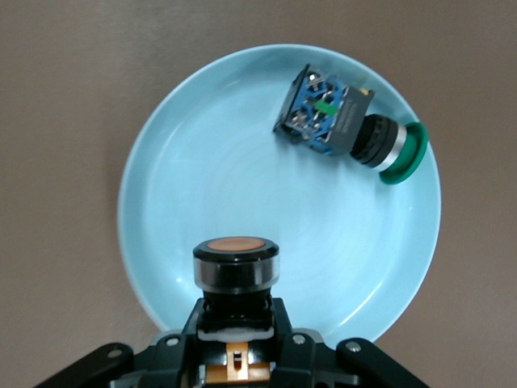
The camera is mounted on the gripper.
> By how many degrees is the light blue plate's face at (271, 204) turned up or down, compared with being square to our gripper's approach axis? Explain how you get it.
Normal (right, down, forward): x=0.22, y=0.07, z=-0.97
Fingers: x=0.01, y=-0.08, z=1.00
Result: 0 degrees
